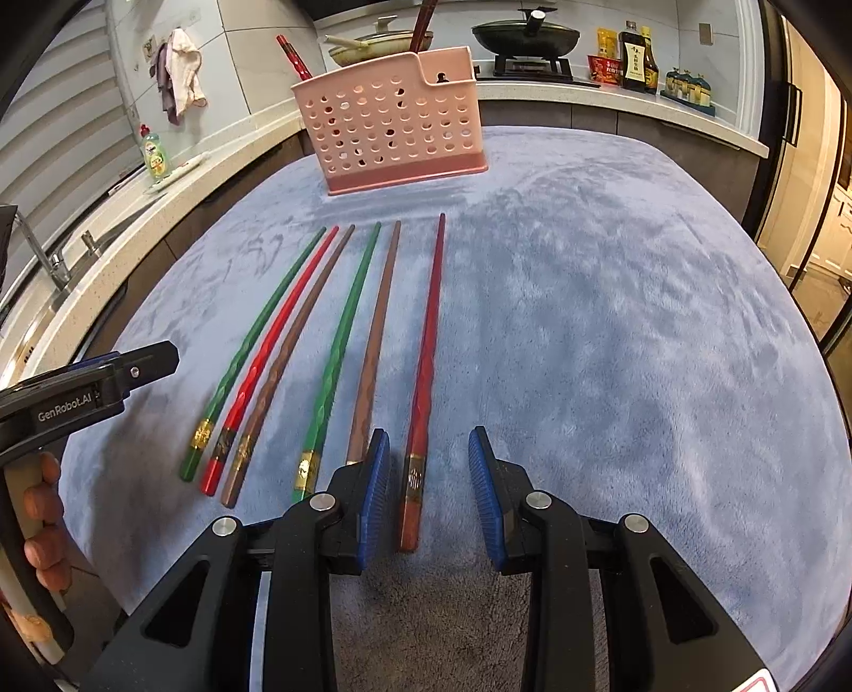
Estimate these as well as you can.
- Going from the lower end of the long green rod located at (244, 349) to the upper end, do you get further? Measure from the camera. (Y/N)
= Y
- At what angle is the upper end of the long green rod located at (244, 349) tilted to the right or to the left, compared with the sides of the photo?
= 29° right.
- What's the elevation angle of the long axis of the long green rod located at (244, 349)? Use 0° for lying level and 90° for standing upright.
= 0°.
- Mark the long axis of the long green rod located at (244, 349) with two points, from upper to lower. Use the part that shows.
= (325, 227) and (184, 480)
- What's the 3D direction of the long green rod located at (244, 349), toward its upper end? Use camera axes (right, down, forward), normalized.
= (0.18, -0.77, 0.61)
